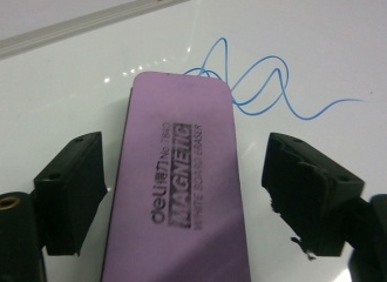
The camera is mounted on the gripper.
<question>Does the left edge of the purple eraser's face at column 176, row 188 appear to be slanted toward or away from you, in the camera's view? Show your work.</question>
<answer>Normal (right, down, forward): (0.18, -0.53, -0.83)
Result: toward</answer>
